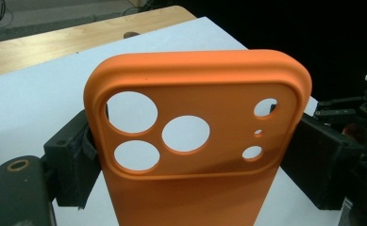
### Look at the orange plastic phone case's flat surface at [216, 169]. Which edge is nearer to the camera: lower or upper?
upper

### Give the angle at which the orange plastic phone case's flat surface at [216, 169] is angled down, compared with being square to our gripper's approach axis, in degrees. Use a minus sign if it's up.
12

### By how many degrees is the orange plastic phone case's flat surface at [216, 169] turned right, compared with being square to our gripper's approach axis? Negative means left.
2

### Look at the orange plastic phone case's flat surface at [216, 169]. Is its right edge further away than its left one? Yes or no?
yes

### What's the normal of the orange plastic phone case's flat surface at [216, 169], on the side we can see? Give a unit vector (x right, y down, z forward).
(0.11, 0.49, -0.86)

